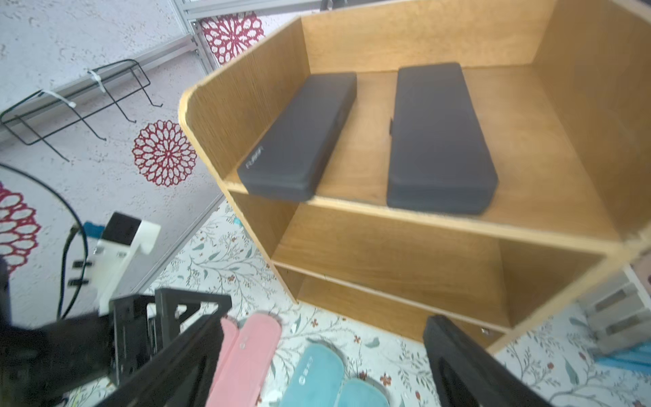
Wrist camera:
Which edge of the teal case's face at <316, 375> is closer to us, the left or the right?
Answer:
right
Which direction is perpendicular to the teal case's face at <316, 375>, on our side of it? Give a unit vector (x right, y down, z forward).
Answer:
(-0.15, -0.65, -0.75)
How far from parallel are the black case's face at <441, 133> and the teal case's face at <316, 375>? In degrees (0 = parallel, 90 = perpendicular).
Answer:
2 degrees
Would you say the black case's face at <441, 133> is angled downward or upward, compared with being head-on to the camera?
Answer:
up
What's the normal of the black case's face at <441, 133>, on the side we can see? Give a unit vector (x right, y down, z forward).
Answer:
(-0.17, -0.67, -0.73)
